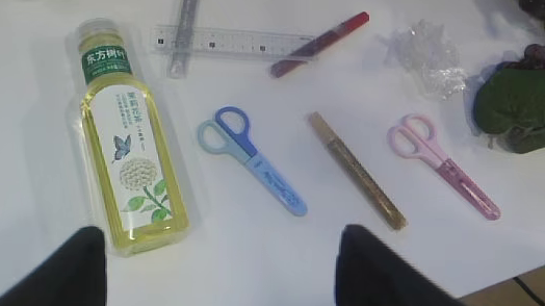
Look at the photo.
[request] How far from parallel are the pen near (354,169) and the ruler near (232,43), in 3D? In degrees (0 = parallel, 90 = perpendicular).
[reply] 54 degrees
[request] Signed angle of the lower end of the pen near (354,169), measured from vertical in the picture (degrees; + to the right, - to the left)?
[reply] 39
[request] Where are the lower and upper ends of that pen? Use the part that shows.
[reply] (401,228) and (310,114)
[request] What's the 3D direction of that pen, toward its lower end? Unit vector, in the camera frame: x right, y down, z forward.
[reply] x=0.60, y=0.79, z=-0.13
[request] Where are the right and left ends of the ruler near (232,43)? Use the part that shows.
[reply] (313,49) and (151,37)
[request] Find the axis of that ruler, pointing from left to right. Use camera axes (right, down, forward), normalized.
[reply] x=0.97, y=0.04, z=0.24
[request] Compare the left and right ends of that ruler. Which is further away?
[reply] right
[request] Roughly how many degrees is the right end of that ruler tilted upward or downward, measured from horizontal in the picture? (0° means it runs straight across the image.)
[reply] down by 4 degrees
